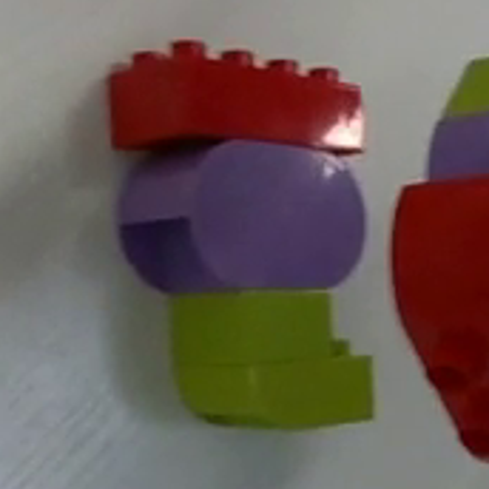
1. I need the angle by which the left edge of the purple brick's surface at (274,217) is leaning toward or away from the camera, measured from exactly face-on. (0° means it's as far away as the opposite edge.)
toward by 40 deg
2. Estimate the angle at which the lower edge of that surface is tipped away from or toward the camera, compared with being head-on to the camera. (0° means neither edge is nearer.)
toward by 6 deg
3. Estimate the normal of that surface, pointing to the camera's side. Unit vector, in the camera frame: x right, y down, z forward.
[0.63, -0.07, -0.78]
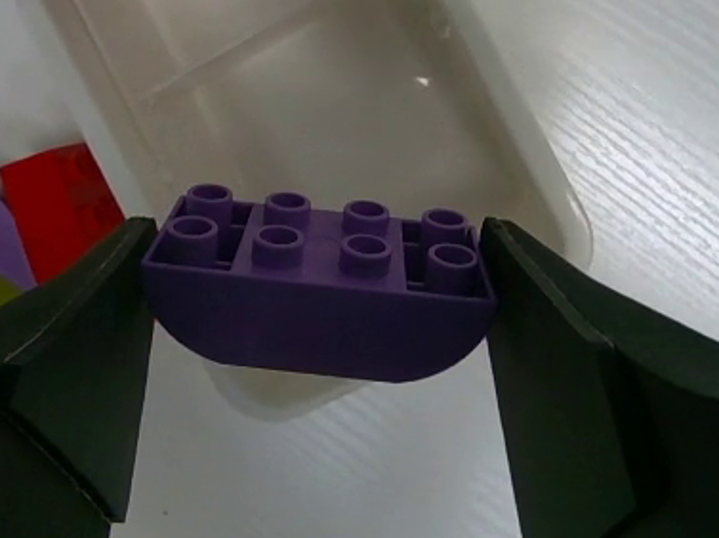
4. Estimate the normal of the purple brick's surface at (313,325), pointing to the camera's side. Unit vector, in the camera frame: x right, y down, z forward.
[-0.02, 0.51, -0.86]
